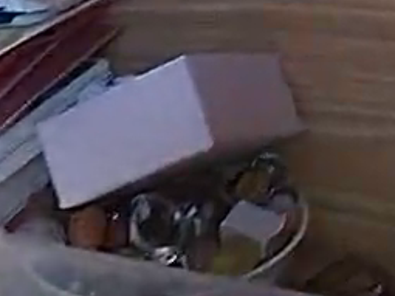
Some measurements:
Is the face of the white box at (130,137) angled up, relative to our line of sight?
no

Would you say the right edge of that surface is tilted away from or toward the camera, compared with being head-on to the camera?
toward

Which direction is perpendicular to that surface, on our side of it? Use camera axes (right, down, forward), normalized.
[-0.49, 0.15, -0.86]

